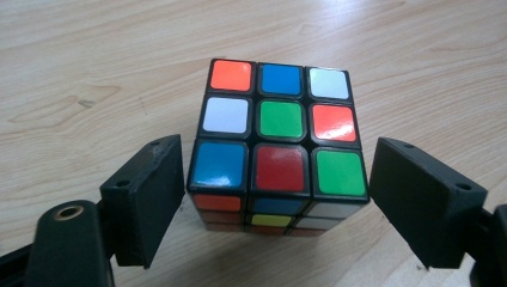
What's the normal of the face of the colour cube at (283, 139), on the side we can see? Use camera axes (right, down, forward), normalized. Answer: [0.05, -0.51, -0.86]
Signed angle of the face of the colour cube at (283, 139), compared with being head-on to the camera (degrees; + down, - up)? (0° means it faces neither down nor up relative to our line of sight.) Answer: -32
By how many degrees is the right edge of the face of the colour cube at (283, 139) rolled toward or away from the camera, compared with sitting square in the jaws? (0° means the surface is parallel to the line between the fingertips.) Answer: away by 3°
